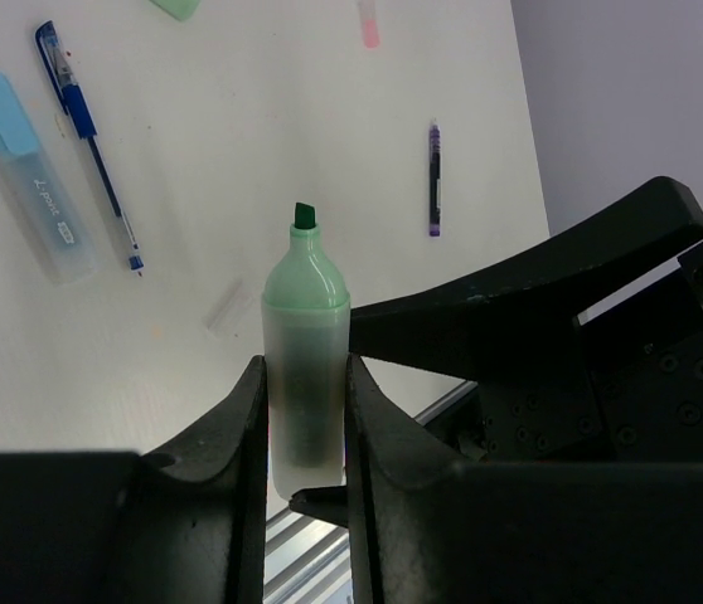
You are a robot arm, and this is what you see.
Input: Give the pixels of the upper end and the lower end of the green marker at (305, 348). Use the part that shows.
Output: (303, 203) and (307, 499)
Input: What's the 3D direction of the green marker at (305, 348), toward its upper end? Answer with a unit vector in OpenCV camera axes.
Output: x=0.03, y=-0.88, z=-0.47
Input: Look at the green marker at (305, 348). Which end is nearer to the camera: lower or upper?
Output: upper
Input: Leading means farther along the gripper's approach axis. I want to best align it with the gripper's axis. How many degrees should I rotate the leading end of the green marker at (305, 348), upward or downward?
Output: turn it down by 68°
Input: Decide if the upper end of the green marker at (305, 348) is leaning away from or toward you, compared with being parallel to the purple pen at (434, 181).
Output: toward
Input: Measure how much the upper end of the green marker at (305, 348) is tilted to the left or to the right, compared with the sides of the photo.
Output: left by 1°
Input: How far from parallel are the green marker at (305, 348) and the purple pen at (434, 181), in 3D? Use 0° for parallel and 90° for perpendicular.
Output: 32°
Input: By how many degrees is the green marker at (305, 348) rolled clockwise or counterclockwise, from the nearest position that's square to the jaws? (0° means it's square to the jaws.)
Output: 0°
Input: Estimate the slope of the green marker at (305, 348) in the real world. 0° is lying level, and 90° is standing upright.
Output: 22°
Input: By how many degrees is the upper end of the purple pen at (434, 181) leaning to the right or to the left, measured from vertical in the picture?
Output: 0°
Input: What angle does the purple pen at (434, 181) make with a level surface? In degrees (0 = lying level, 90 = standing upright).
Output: 1°
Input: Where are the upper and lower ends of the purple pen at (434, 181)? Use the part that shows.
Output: (434, 123) and (434, 237)
